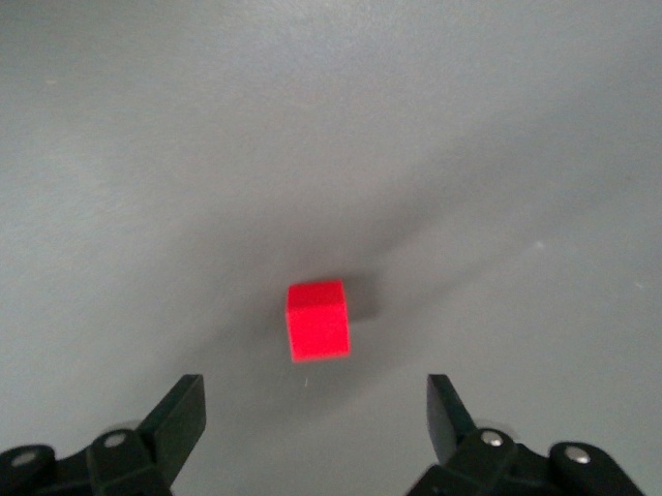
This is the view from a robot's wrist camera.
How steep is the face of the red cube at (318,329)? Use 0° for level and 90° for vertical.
2 deg
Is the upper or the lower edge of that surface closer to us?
upper
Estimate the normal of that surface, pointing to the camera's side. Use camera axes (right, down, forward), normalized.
x=0.09, y=0.30, z=-0.95
